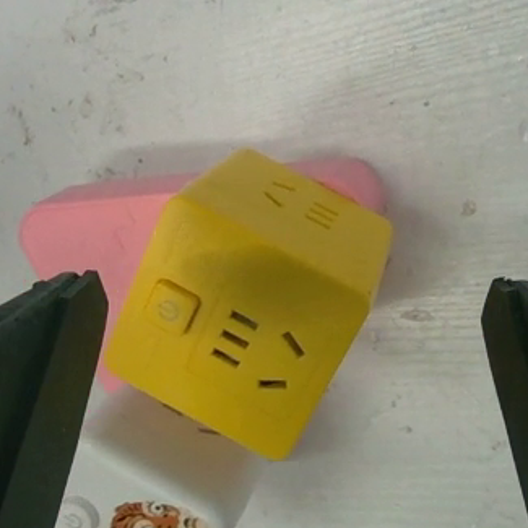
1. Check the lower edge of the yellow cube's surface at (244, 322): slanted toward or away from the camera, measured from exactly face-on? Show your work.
Normal (right, down, forward): x=-0.24, y=0.31, z=-0.92
Result: Away from the camera.
